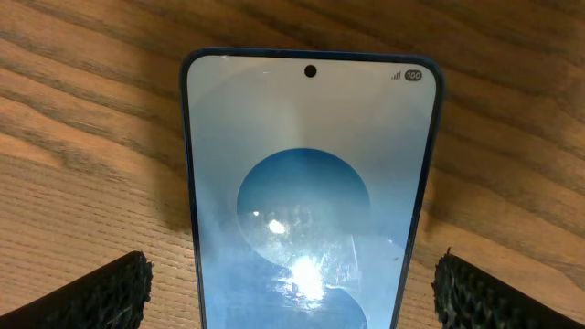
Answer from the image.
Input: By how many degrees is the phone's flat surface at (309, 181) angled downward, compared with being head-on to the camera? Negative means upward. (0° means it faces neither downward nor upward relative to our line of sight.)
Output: 21
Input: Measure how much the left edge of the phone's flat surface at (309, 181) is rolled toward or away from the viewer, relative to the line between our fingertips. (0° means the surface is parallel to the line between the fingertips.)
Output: Away from the viewer by 1°.
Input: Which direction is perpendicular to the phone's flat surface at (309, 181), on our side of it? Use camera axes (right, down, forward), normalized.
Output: x=-0.03, y=0.31, z=-0.95
